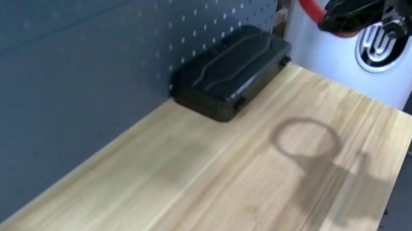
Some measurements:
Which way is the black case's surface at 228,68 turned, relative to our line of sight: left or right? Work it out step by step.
Normal (right, down, forward): x=0.12, y=-0.78, z=-0.62
Result: Right.
